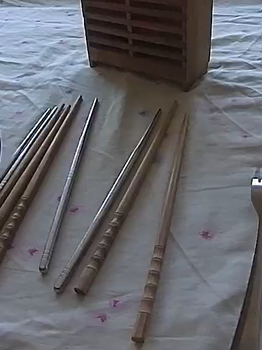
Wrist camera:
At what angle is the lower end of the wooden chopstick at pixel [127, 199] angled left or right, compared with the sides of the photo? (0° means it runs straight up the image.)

Left by 27 degrees

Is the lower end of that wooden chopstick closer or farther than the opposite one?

Closer

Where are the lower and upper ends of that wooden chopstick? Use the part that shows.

[78, 293] and [175, 101]

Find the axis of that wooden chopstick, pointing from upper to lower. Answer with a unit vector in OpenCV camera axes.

(-0.33, 0.65, -0.68)

